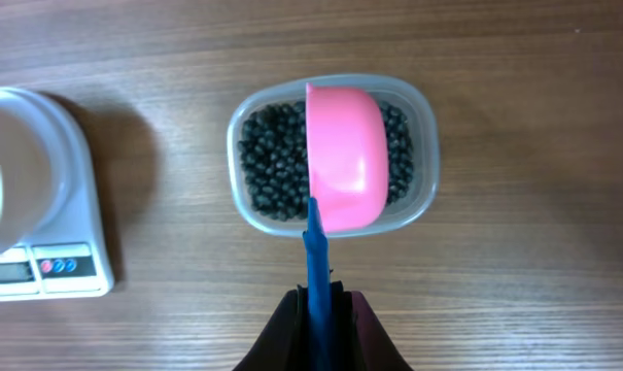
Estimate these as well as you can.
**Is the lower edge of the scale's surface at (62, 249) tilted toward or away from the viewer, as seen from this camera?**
Away

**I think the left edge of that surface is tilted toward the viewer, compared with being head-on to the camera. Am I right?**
No

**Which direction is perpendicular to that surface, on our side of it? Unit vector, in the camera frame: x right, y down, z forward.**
(-0.13, 0.21, -0.97)

